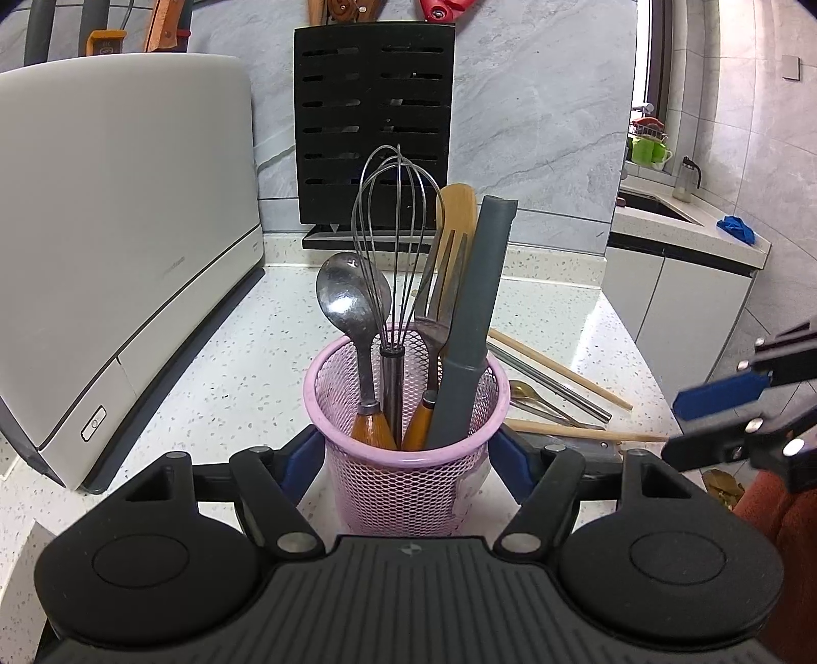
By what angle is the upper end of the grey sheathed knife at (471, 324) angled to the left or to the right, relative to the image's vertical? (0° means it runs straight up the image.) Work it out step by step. Ends: upper (497, 196); lower (441, 452)
Result: 12° right
